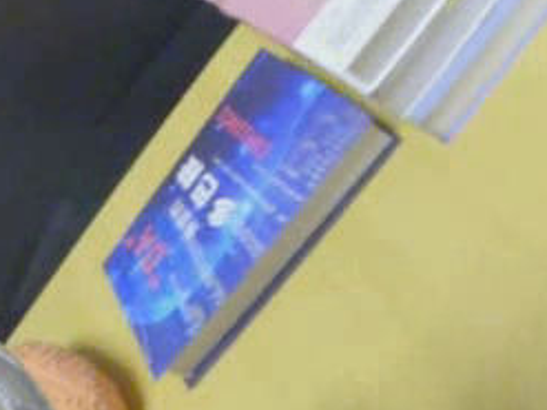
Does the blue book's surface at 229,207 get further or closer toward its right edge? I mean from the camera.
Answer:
closer
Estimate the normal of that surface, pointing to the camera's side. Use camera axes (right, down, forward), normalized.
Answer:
[-0.66, -0.40, -0.64]
